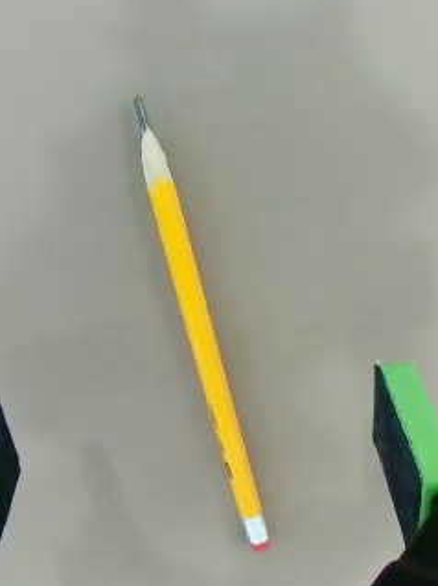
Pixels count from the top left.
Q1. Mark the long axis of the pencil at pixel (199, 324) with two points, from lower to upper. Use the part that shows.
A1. (263, 550) and (135, 98)

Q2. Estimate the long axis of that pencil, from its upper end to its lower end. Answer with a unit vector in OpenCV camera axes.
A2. [0.24, 0.90, 0.35]

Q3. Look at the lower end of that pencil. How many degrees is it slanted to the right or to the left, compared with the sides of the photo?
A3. to the right by 16°

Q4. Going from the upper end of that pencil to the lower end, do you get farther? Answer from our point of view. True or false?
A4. true

